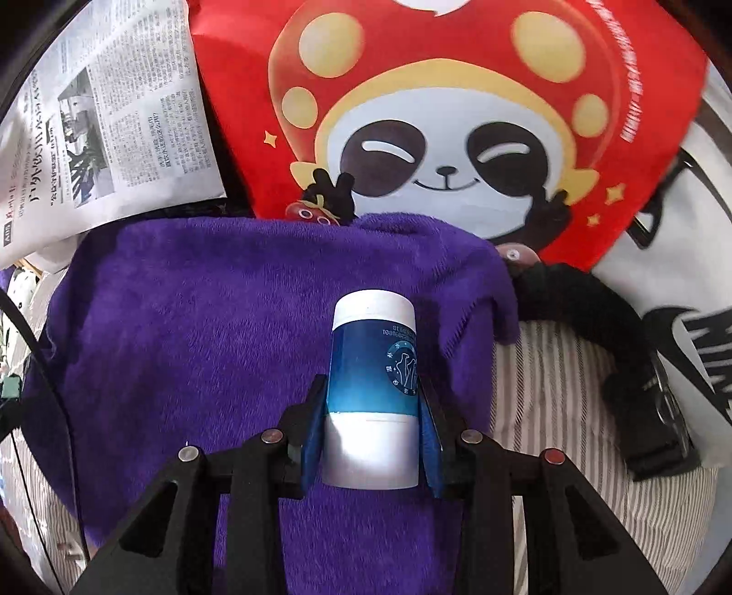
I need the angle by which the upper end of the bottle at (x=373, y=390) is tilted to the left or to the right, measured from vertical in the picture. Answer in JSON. {"direction": "right", "degrees": 1}
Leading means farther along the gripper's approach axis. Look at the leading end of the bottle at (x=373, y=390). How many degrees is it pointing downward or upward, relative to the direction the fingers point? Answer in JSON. {"direction": "up", "degrees": 49}
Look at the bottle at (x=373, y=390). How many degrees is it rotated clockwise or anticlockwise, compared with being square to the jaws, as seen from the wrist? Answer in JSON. {"direction": "clockwise", "degrees": 1}
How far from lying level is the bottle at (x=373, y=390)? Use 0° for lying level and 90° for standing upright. 2°.
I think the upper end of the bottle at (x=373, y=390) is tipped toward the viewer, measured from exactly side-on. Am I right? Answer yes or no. No.
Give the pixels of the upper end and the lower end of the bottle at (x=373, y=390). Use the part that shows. (x=375, y=289) and (x=371, y=489)
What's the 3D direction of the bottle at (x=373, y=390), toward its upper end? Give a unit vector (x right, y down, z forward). x=0.03, y=-0.88, z=0.48
